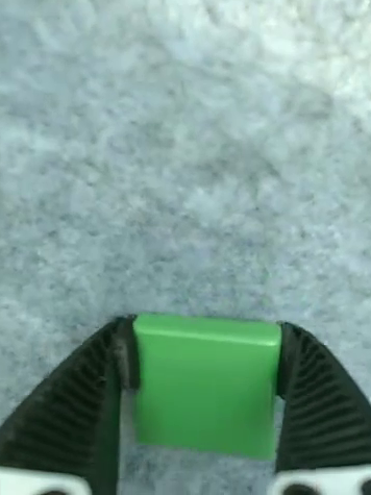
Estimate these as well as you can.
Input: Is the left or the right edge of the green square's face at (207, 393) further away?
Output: the left edge
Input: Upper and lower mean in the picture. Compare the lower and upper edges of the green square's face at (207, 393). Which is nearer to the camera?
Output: the upper edge
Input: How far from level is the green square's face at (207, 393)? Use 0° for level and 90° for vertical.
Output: 7 degrees
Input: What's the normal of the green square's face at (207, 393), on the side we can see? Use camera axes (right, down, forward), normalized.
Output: (-0.17, 0.34, -0.92)
